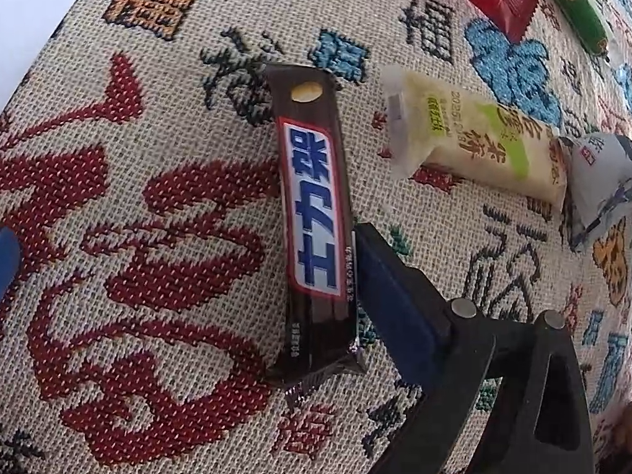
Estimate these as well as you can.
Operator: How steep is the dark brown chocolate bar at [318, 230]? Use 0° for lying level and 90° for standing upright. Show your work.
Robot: Ends: upper [296, 60]; lower [322, 400]
Axis, lower to upper (right, down, forward): [-0.10, -0.99, 0.06]
Up: [0.33, -0.09, -0.94]
Result: 0 degrees
